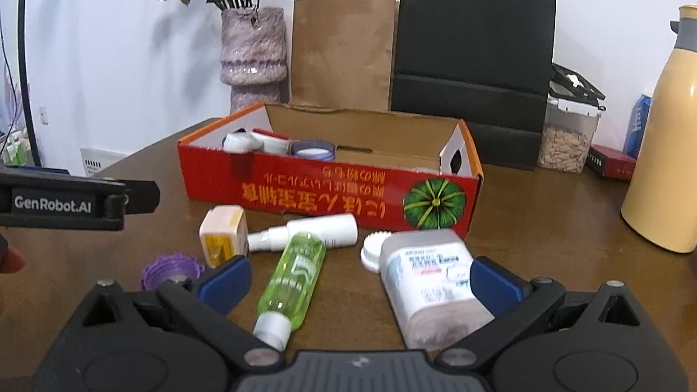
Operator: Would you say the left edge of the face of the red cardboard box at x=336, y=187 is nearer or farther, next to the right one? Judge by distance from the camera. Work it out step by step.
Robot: Normal (right, down, forward): (-0.22, 0.49, -0.84)
Result: farther
